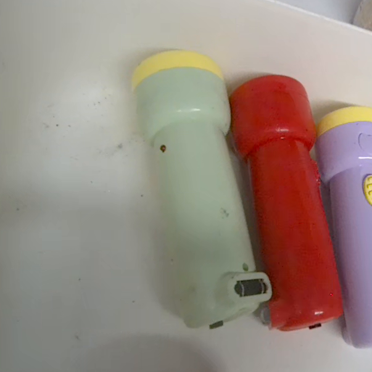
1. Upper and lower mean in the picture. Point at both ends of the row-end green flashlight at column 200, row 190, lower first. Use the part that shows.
column 223, row 324 and column 176, row 50
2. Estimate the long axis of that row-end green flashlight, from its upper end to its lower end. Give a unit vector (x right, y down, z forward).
[0.15, 0.92, -0.37]
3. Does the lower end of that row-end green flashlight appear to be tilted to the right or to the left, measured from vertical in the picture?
right
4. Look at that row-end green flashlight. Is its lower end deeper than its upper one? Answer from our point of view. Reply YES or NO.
NO
